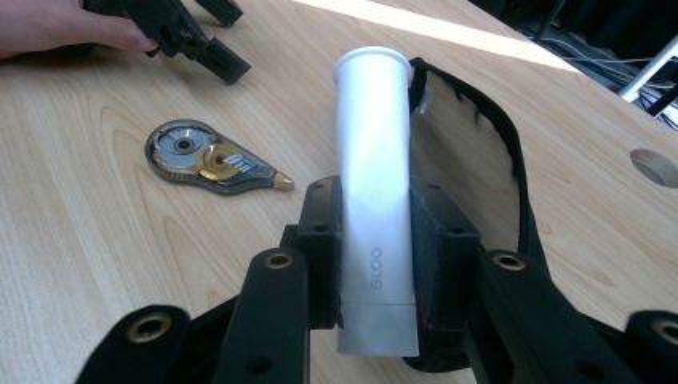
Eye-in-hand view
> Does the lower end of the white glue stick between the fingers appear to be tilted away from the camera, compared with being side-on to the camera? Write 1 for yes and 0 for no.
0
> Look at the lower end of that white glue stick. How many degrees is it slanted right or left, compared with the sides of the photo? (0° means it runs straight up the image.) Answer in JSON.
{"direction": "right", "degrees": 1}
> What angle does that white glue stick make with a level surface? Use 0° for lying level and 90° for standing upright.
18°
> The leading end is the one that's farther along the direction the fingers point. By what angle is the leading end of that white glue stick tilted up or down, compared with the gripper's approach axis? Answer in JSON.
{"direction": "up", "degrees": 54}
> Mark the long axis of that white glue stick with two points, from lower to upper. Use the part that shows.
column 379, row 355 and column 372, row 46
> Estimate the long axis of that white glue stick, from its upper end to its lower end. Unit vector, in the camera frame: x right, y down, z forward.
(-0.01, 0.95, -0.32)
